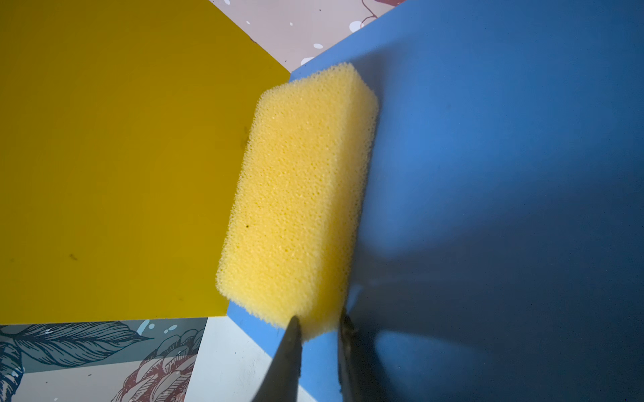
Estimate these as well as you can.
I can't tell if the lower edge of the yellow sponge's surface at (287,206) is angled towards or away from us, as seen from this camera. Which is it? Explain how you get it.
Normal (right, down, forward): x=-0.58, y=-0.21, z=-0.79
Result: towards us
